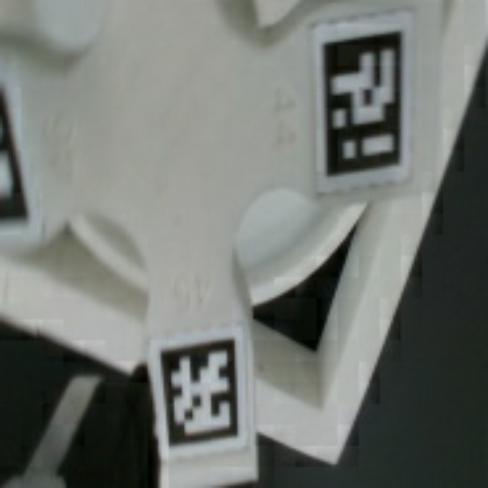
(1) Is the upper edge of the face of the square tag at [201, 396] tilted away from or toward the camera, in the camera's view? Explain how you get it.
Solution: Normal (right, down, forward): (0.02, 0.49, -0.87)
Result: toward
